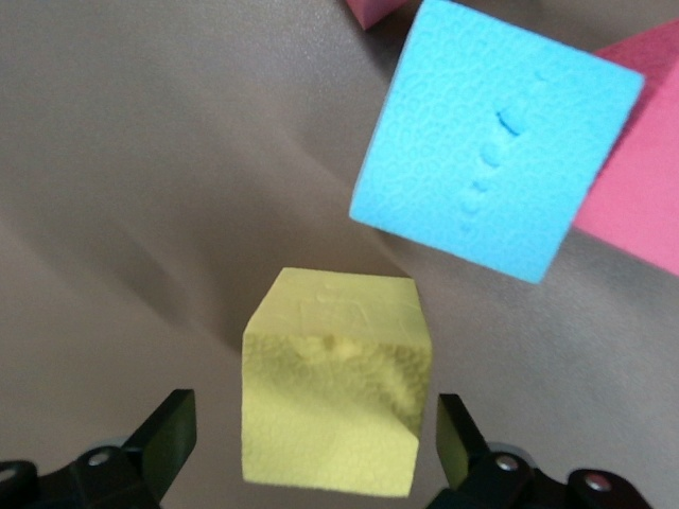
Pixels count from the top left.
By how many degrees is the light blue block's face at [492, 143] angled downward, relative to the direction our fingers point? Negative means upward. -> 11
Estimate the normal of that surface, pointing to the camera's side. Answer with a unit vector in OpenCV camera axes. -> x=-0.08, y=0.27, z=-0.96
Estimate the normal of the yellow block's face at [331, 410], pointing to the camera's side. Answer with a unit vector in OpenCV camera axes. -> x=-0.07, y=0.26, z=-0.96
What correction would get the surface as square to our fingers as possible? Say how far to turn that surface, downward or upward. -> turn it 10 degrees upward
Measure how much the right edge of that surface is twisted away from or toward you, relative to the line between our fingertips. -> 4 degrees toward me
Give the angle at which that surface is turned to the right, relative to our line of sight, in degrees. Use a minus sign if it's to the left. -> -6
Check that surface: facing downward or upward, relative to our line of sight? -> downward
